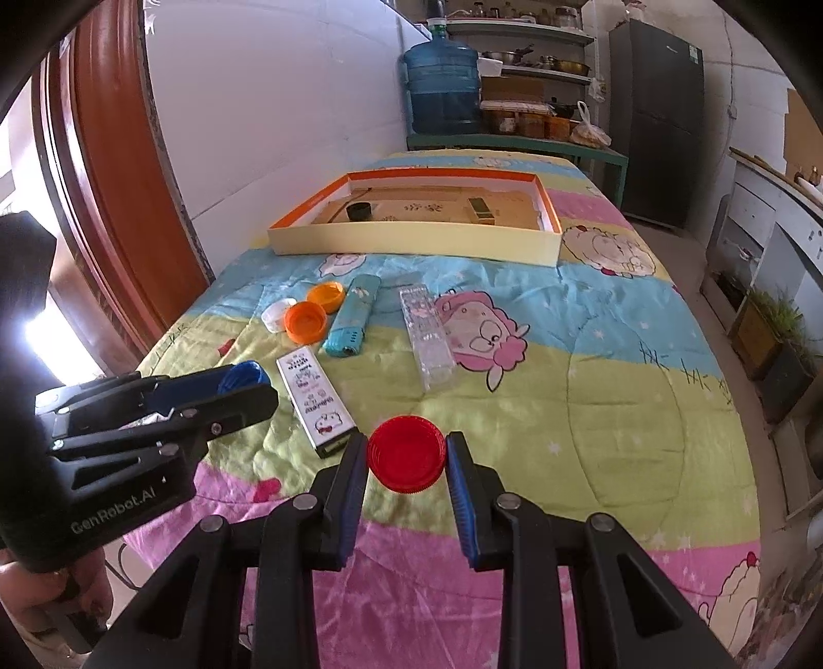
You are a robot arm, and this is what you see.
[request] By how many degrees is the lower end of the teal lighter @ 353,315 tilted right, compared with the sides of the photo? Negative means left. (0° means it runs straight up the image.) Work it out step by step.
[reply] Ends: lower 338,358; upper 369,273
Result: -20
